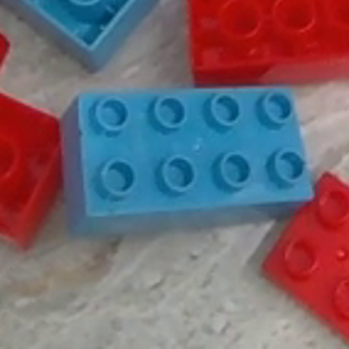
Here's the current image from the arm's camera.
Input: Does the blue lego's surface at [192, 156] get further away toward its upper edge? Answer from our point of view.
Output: Yes
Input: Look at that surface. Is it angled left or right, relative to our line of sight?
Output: Right
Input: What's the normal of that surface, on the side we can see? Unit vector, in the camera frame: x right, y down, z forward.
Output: [0.32, -0.30, -0.90]
